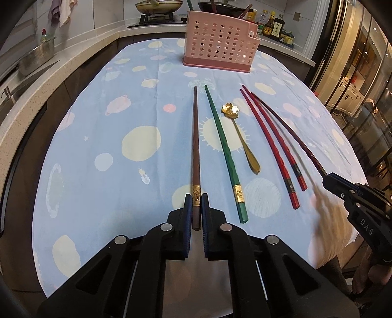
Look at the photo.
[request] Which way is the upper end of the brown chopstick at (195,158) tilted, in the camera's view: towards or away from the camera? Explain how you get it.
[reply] Ends: upper (195,86); lower (196,231)
Axis, lower to upper (right, down, forward): x=-0.01, y=-0.80, z=0.60
Result: Away from the camera
